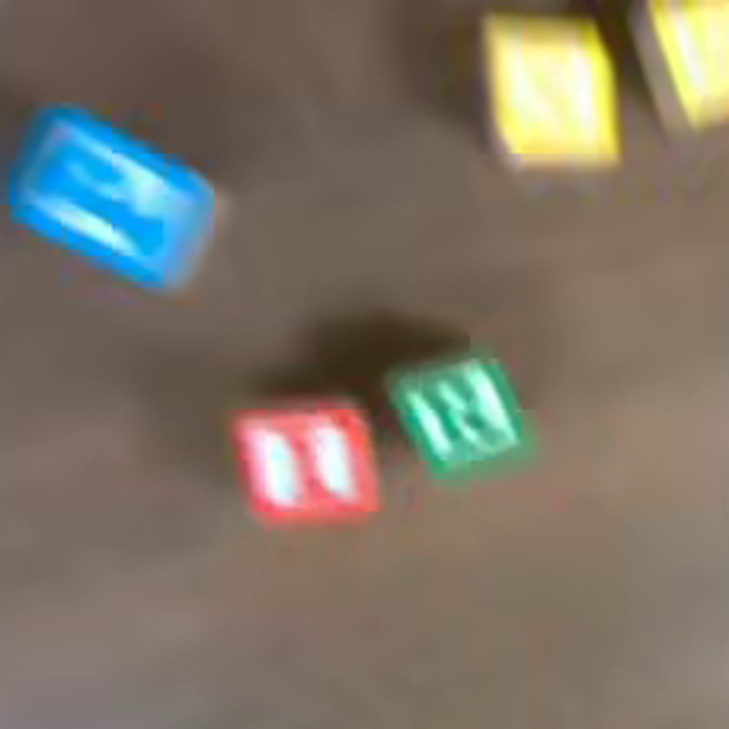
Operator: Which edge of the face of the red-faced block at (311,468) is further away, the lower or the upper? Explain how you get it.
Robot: Normal (right, down, forward): x=-0.04, y=0.08, z=-1.00
Result: the lower edge
